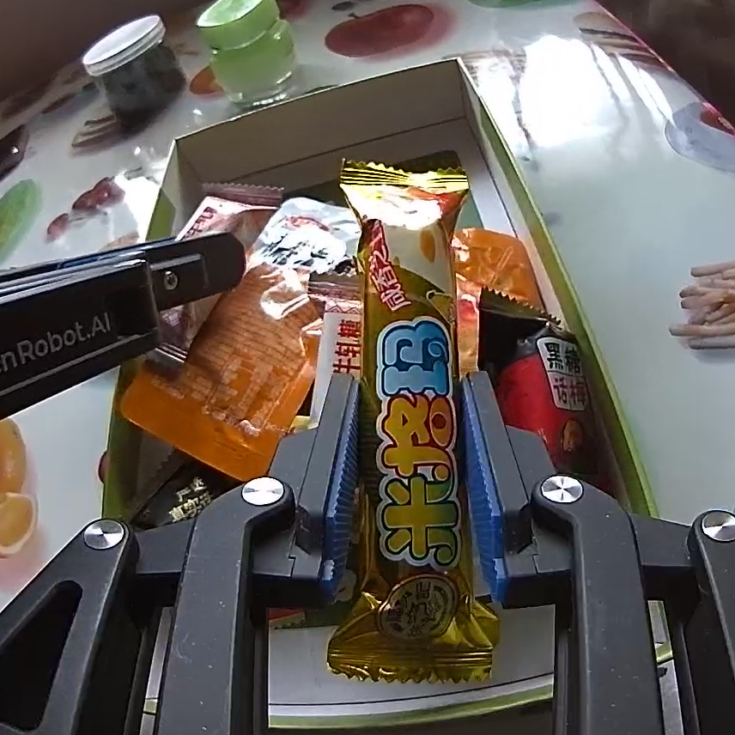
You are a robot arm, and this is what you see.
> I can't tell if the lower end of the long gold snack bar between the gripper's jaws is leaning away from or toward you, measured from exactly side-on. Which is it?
Toward me
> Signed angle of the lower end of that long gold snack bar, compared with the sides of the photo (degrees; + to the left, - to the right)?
-1
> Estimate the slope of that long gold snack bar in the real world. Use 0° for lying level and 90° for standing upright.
8 deg
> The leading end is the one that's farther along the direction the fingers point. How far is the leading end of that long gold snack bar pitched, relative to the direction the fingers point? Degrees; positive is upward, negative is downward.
43
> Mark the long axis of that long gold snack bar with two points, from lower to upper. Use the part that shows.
415,682 and 404,160
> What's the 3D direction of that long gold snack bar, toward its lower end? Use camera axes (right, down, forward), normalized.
(-0.01, 0.94, -0.34)
